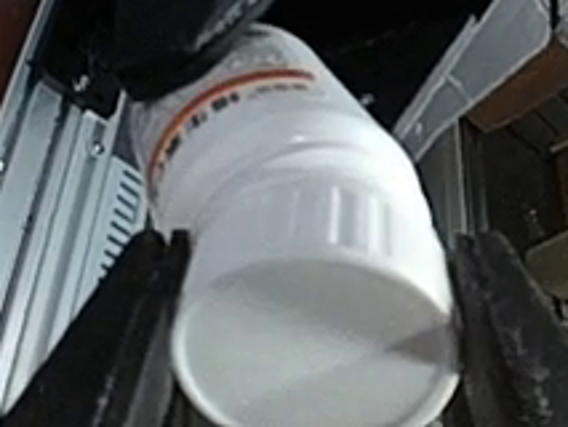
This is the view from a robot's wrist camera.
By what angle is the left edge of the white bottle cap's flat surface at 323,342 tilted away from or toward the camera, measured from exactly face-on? 3° away from the camera
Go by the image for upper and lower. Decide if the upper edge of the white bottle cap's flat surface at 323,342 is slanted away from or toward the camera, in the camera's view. toward the camera
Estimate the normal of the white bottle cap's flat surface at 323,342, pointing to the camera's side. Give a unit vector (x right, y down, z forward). (-0.08, 0.56, -0.82)
